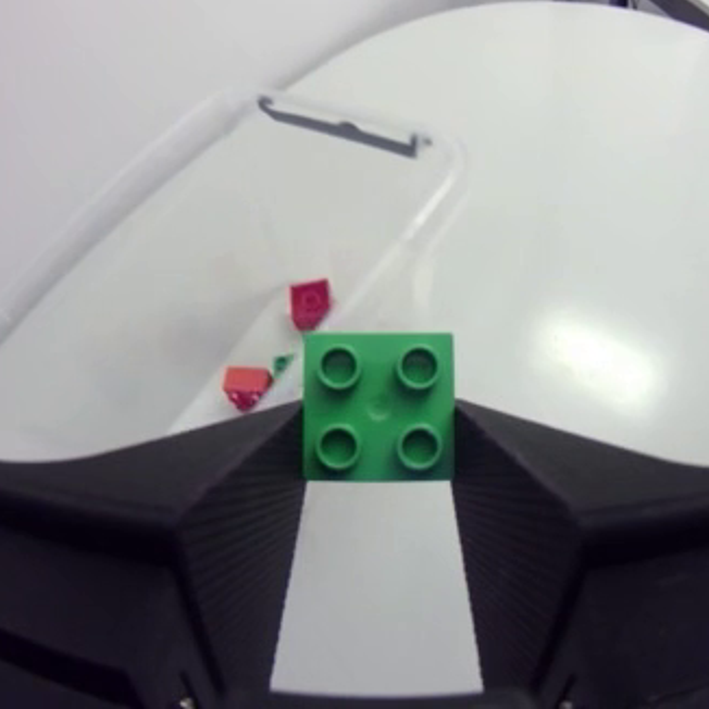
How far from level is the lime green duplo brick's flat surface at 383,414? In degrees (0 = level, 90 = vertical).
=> 24 degrees.
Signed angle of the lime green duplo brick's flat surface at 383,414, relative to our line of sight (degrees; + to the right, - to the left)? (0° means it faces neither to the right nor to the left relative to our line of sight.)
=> 0
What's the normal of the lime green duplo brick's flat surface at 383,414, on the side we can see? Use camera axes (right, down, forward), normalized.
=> (-0.06, -0.08, -1.00)
